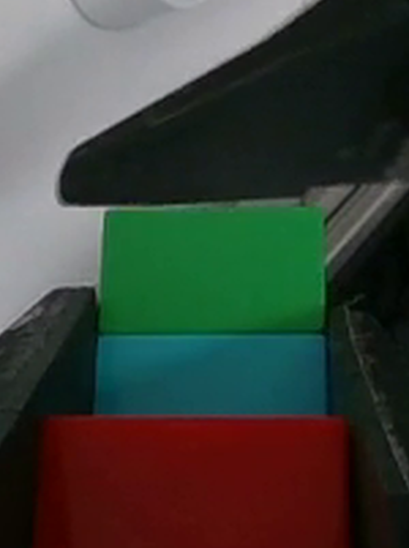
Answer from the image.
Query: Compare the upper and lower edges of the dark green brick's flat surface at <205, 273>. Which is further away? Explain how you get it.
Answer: Normal (right, down, forward): (-0.02, -0.33, -0.94)
Result: Upper.
